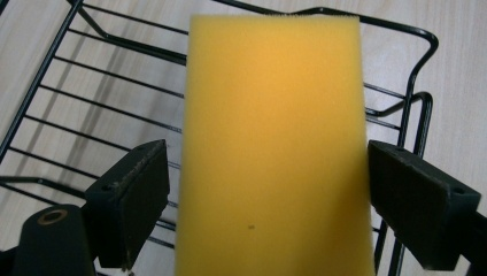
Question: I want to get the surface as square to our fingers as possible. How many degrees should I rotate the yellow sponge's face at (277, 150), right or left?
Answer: 0°.

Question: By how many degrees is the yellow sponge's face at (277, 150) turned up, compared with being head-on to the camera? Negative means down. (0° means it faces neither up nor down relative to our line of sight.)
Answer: 7

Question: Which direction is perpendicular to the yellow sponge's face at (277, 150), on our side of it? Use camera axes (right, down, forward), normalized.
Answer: x=0.00, y=-0.16, z=-0.99

